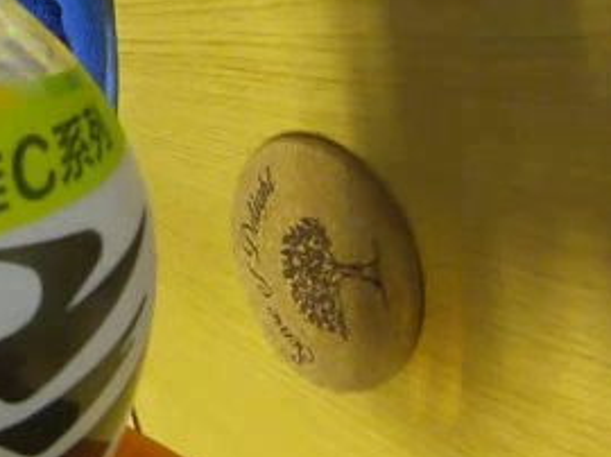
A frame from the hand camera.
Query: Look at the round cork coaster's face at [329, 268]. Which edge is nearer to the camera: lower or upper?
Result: Upper
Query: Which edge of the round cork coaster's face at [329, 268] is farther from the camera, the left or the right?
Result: Left
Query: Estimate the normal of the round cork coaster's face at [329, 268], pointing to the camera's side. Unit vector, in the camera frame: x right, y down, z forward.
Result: (-0.77, 0.33, -0.54)
